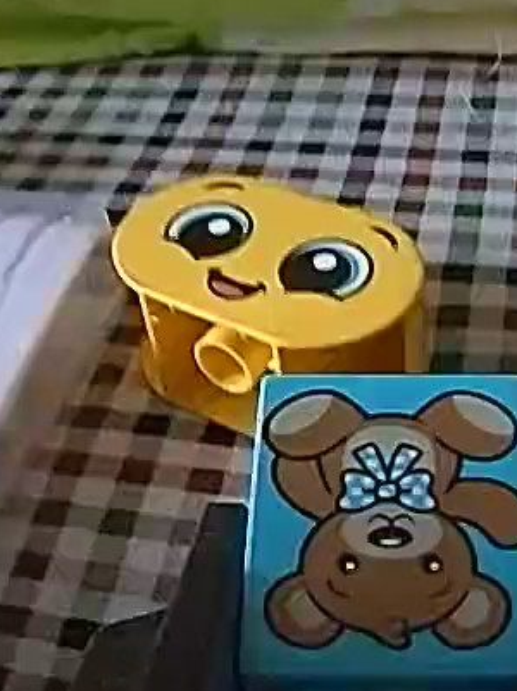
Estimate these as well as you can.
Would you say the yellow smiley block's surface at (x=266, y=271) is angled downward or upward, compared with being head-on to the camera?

Upward.

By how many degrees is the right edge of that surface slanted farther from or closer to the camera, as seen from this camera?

10° closer to the camera.

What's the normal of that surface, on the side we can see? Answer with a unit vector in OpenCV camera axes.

[-0.13, -0.68, -0.72]

